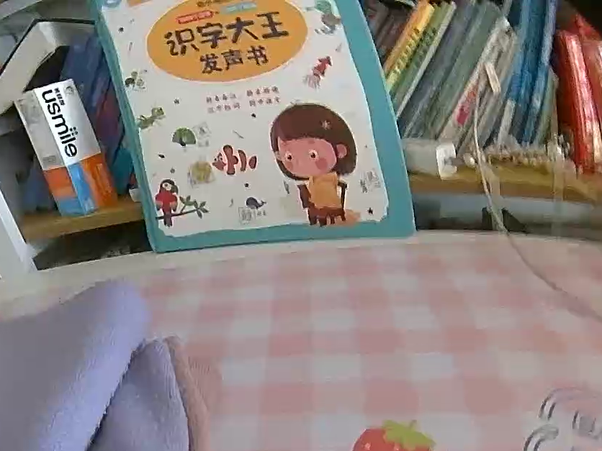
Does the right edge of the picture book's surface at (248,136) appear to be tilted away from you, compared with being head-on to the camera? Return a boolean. false
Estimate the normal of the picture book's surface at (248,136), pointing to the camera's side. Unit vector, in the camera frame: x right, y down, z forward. x=-0.12, y=0.00, z=-0.99
